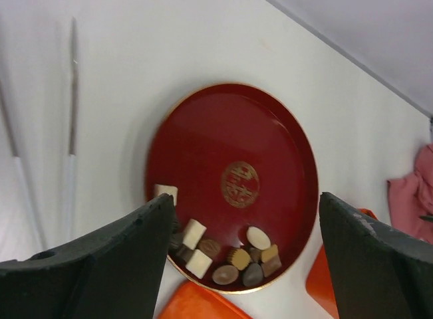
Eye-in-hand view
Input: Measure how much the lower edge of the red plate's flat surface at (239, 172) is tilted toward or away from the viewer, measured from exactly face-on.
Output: toward the viewer by 6 degrees
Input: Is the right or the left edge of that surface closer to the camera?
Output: the left edge
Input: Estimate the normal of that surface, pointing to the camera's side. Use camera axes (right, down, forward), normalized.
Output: (0.50, -0.12, -0.86)
